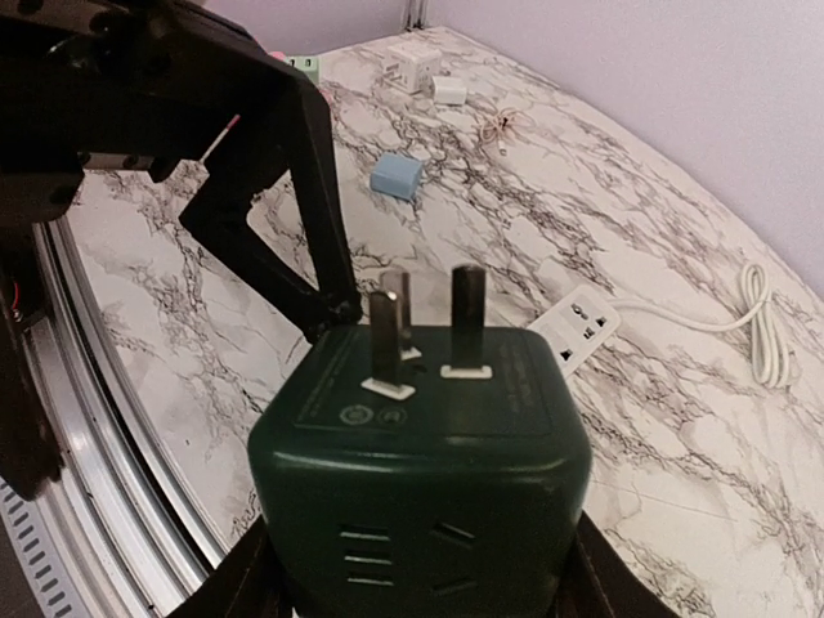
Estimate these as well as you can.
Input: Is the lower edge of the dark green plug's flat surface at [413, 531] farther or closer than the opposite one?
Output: farther
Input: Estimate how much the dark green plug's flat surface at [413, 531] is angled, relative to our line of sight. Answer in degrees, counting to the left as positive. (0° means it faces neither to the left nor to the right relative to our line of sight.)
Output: 7
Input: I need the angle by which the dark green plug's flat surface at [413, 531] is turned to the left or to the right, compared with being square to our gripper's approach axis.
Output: left by 6 deg
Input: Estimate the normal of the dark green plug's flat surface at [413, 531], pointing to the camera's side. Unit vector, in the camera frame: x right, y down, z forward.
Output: x=-0.08, y=0.31, z=-0.95
